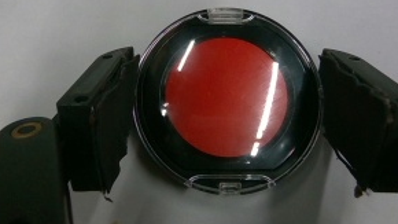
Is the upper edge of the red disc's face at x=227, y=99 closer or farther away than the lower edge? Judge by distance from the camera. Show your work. Normal (right, down, forward): (0.01, -0.12, -0.99)
Result: farther away
